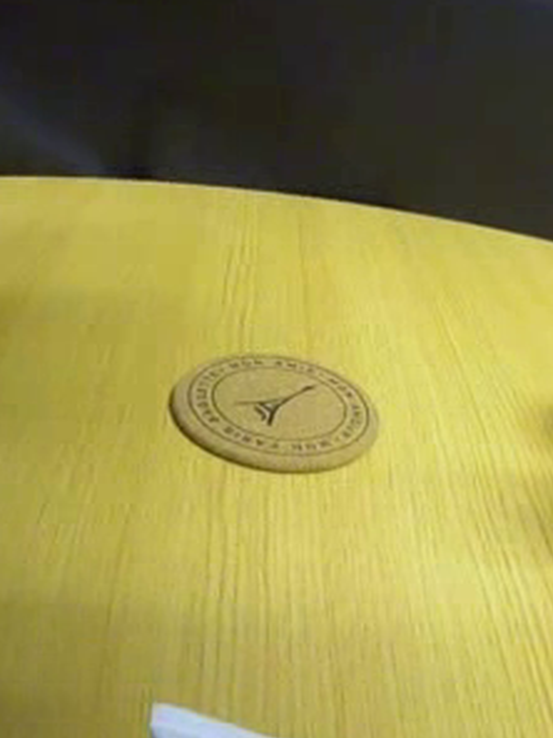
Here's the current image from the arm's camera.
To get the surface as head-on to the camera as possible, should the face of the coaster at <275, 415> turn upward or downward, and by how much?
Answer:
Turn it 55 degrees down.
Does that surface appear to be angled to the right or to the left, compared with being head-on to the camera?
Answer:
Right.
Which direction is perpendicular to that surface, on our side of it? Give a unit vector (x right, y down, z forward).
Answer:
(0.18, -0.85, -0.50)
